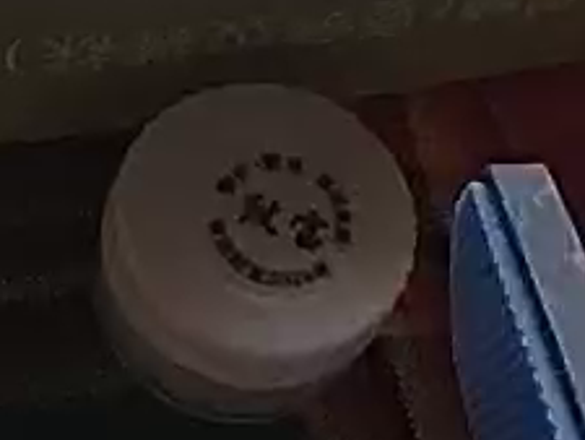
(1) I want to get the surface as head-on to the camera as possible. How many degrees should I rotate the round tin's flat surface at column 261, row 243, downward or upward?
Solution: turn it 25 degrees downward
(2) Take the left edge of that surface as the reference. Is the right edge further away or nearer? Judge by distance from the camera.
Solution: further away
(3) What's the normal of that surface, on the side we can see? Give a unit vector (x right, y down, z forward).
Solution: (0.20, -0.42, -0.88)
